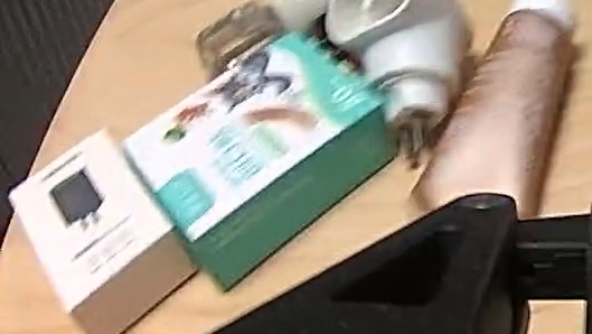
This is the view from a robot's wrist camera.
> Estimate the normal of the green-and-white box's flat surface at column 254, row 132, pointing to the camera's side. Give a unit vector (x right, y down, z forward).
(-0.22, -0.68, -0.70)
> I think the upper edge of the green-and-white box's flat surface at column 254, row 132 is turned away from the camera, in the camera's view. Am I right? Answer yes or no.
yes
